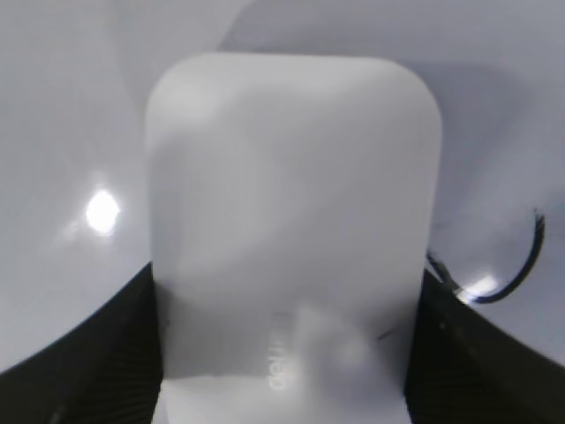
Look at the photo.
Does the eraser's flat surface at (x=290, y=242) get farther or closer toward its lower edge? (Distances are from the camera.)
Farther
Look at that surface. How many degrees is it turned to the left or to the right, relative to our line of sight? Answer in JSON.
{"direction": "left", "degrees": 2}
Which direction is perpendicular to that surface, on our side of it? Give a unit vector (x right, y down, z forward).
x=-0.06, y=0.27, z=-0.96
